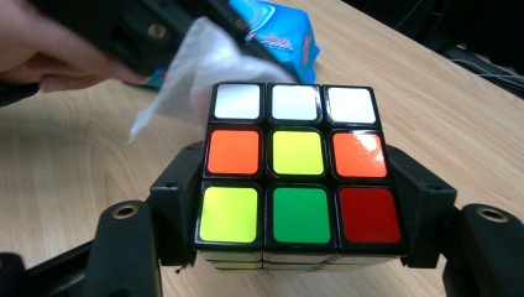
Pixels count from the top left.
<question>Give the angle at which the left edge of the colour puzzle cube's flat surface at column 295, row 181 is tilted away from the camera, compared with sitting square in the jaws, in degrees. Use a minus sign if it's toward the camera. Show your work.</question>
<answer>Normal (right, down, forward): x=0.01, y=-0.47, z=-0.88
Line between the fingertips: x=1.00, y=0.01, z=0.01
Result: 0</answer>
